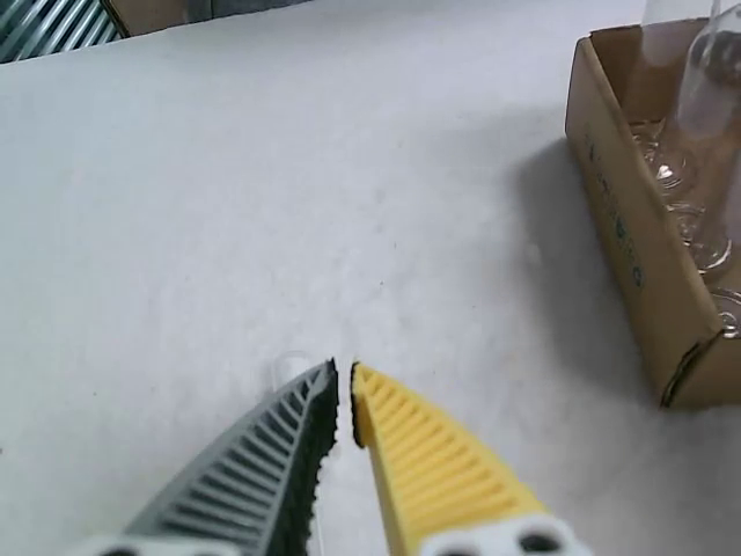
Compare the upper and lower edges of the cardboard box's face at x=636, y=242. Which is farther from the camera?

lower

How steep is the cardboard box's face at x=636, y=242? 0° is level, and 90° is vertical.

90 degrees

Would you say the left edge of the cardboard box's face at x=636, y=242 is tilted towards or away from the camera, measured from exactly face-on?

away

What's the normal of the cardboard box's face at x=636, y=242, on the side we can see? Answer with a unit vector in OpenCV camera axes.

x=-0.99, y=0.09, z=0.12

